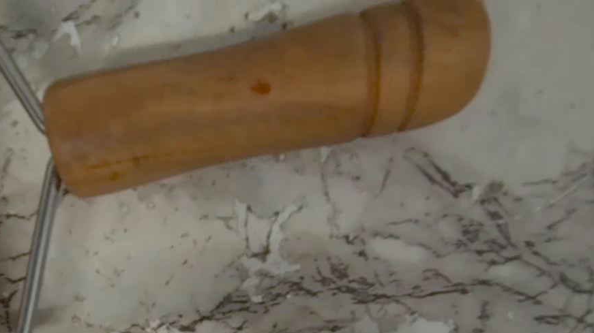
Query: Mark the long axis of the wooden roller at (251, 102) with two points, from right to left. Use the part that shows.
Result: (489, 49) and (50, 147)
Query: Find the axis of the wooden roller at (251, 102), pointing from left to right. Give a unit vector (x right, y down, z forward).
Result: x=0.97, y=-0.13, z=0.18
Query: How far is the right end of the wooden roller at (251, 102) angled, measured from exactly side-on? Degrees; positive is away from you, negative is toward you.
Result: 7
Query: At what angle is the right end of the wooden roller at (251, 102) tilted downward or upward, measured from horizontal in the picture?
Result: Upward by 13 degrees
